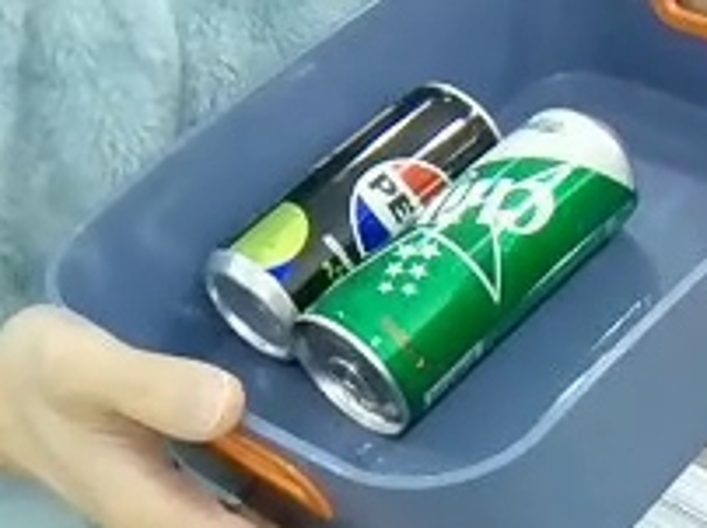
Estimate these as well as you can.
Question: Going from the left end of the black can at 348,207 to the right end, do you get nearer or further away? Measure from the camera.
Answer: Further away.

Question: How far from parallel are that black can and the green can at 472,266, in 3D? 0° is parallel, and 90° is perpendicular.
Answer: 4°.

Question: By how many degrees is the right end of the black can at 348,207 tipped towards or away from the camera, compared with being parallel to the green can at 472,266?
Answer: 3° towards.

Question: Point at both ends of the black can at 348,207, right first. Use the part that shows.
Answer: 473,98 and 227,321

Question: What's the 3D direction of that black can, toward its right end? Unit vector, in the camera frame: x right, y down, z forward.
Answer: x=0.67, y=-0.66, z=0.35

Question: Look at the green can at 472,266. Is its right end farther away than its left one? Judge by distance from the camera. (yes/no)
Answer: Yes.

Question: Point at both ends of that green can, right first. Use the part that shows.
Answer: 615,136 and 333,402

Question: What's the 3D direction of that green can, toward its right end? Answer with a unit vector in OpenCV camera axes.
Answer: x=0.66, y=-0.63, z=0.41

